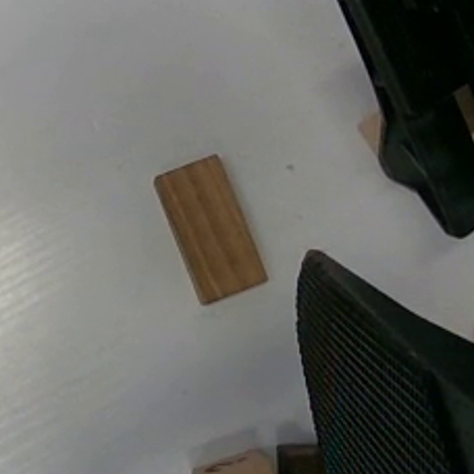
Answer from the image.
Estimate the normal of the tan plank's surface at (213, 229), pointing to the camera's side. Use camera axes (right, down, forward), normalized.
[0.14, -0.11, -0.98]
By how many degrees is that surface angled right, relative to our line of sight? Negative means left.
7
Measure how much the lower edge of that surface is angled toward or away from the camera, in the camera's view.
7° toward
